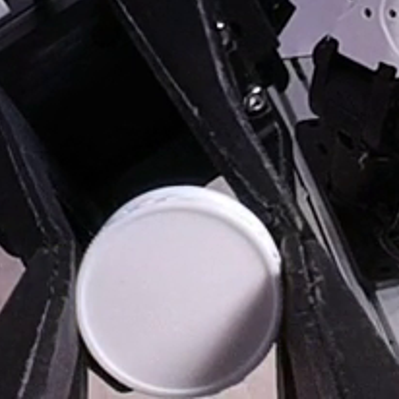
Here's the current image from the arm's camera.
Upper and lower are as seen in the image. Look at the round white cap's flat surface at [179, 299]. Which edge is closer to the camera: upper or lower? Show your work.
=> Normal (right, down, forward): [0.01, 0.12, -0.99]
Result: Upper
